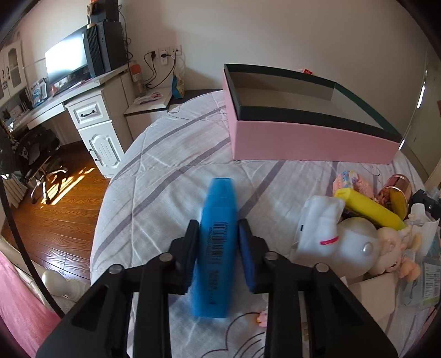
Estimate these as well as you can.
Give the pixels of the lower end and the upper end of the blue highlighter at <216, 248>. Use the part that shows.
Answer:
<209, 317> and <223, 177>
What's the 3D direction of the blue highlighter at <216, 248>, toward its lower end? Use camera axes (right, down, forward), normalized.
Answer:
[-0.08, 0.84, -0.53]
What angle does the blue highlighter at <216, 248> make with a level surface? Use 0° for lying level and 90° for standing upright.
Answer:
10°
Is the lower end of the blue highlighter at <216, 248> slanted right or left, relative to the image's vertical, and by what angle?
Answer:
left by 6°
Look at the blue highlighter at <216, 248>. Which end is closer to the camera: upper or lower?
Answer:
lower
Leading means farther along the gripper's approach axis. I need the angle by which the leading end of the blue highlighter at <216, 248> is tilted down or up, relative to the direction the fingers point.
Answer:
up by 43°
